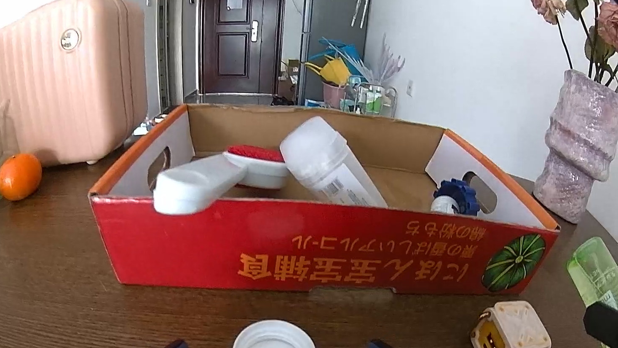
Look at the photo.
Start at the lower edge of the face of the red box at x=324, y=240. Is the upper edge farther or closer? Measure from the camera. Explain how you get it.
Normal (right, down, forward): x=0.09, y=0.49, z=-0.87
Result: closer
